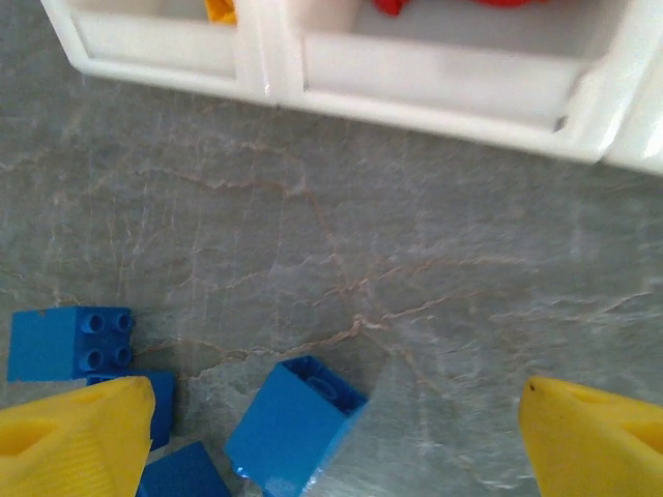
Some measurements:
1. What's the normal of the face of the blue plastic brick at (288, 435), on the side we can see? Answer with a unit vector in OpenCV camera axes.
(-0.30, -0.15, -0.94)
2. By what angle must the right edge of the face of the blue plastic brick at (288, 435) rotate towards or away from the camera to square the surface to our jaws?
Turn it away from the camera by 17 deg
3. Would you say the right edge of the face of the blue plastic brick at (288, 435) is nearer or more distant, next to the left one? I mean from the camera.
Nearer
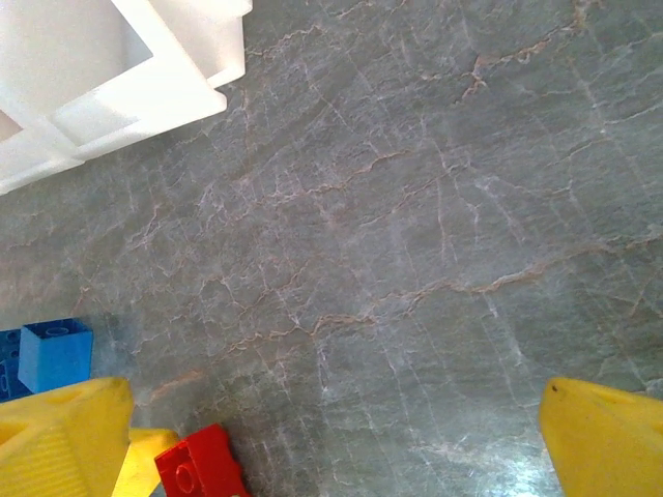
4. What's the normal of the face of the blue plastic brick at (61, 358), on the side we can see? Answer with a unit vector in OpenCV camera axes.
(0.80, 0.18, -0.57)
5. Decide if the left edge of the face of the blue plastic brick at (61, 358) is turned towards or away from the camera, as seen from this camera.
Towards
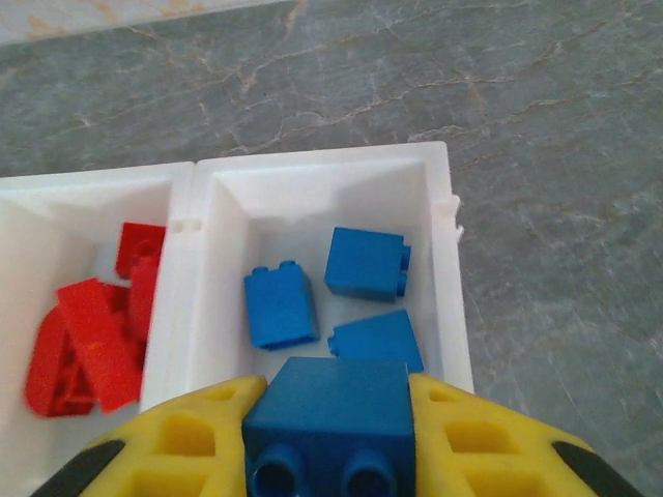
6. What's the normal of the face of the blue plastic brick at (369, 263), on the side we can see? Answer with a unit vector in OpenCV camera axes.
(-0.10, -0.32, -0.94)
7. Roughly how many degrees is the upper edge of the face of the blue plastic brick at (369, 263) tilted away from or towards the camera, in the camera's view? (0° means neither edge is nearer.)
Away by 16 deg
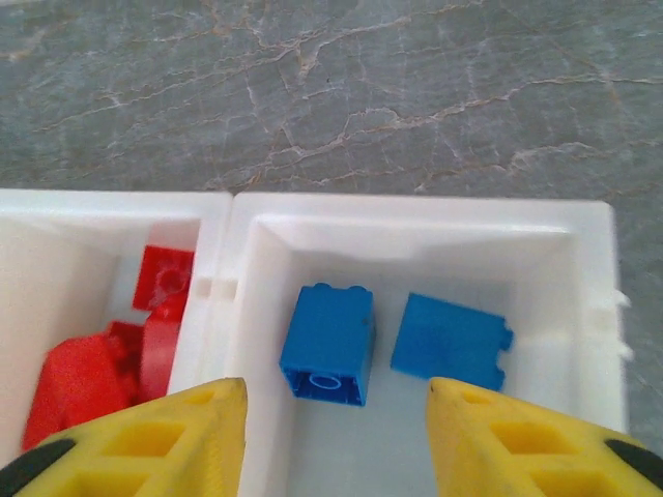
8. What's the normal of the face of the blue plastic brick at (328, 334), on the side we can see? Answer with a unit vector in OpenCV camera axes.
(-0.11, -0.45, -0.88)
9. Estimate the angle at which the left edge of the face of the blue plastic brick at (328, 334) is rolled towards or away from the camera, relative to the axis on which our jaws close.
Away by 6 deg
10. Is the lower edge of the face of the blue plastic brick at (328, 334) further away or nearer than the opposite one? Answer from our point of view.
Nearer
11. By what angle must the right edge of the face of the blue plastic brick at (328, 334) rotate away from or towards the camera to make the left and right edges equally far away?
Turn it away from the camera by 7 deg
